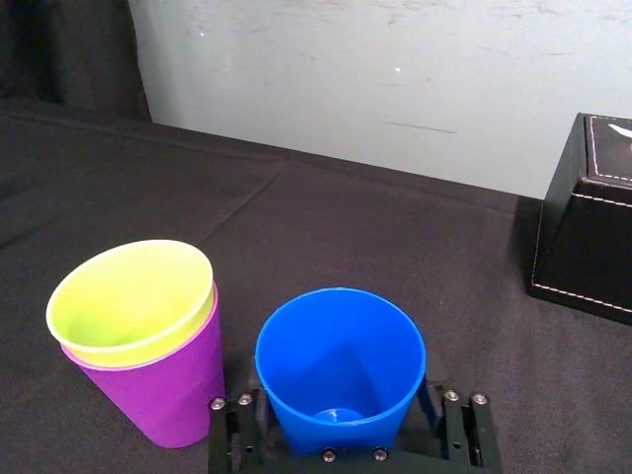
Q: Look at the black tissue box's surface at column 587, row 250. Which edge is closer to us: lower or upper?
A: the upper edge
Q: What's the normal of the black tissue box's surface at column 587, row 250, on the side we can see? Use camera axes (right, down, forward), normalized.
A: x=-0.48, y=0.54, z=-0.69
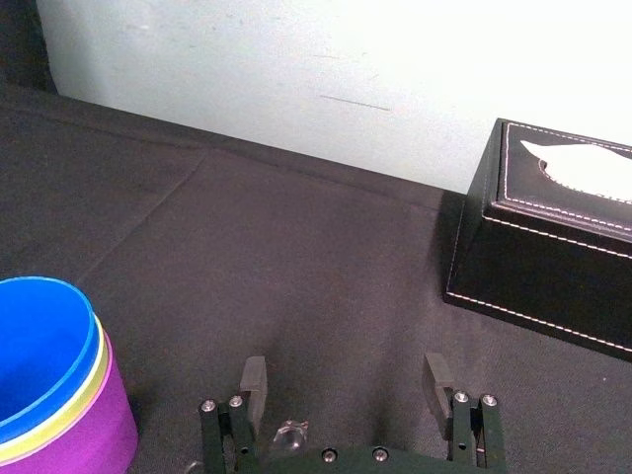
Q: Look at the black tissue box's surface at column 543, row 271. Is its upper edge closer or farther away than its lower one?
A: closer
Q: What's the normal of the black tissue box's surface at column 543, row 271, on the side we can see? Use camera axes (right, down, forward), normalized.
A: x=-0.36, y=0.63, z=-0.69
